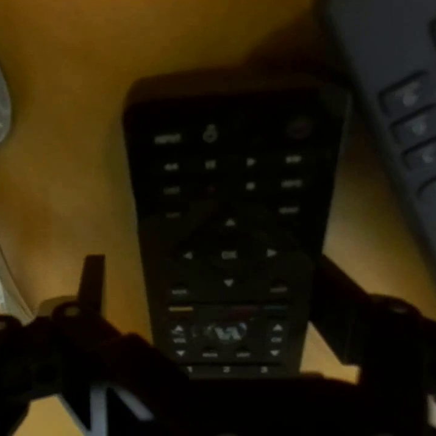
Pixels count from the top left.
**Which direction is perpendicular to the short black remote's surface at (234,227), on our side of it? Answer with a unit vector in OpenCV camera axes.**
x=0.07, y=0.59, z=-0.80

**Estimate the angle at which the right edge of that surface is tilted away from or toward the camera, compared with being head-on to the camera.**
7 degrees away from the camera

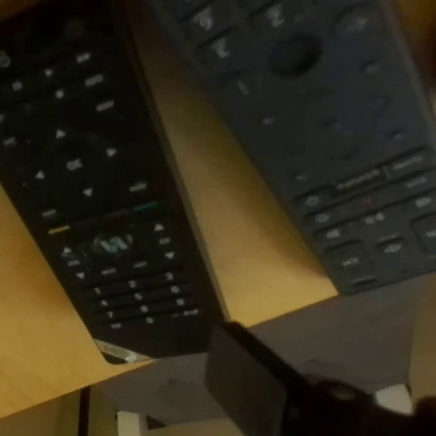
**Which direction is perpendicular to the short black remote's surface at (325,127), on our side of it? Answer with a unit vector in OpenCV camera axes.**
x=0.10, y=0.69, z=-0.72

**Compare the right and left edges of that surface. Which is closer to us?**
the left edge

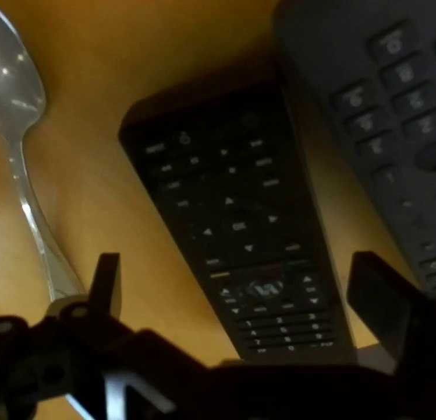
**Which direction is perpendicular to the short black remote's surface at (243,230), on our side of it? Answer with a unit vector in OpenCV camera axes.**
x=-0.06, y=0.66, z=-0.75

